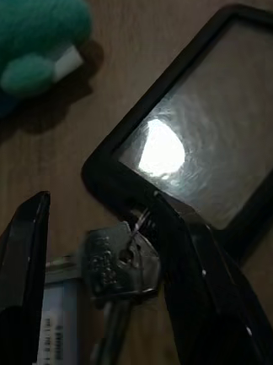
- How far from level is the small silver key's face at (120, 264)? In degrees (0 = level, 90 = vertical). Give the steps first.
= Normal (right, down, forward): (-0.23, -0.38, -0.90)
Up: (-0.21, -0.38, -0.90)
Result: 1°
